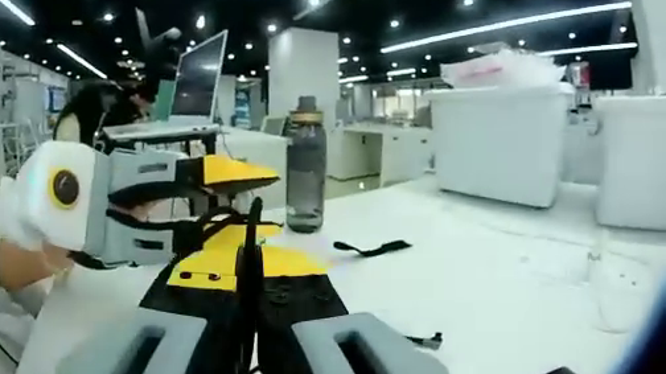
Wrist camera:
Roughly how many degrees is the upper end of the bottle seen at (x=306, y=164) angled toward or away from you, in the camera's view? toward me by 10 deg
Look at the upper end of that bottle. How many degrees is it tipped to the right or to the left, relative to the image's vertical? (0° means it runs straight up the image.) to the right by 1 deg
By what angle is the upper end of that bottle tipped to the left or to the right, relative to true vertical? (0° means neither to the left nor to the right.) 0 deg
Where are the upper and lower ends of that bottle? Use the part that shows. (x=307, y=97) and (x=304, y=232)
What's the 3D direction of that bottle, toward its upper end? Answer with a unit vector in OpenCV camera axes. (0.03, -0.97, -0.24)
